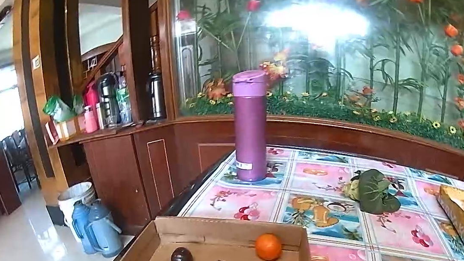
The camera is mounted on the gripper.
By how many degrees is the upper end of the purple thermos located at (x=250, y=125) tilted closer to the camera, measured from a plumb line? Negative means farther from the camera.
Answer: -1
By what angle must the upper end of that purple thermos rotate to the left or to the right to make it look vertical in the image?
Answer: 0 degrees
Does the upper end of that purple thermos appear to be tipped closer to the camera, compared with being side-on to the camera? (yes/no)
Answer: yes
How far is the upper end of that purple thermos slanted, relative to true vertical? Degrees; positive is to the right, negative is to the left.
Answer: 0
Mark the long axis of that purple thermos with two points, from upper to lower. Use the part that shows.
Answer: (x=249, y=70) and (x=250, y=181)
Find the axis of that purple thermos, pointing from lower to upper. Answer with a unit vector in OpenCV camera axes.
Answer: [-0.04, -0.98, -0.20]
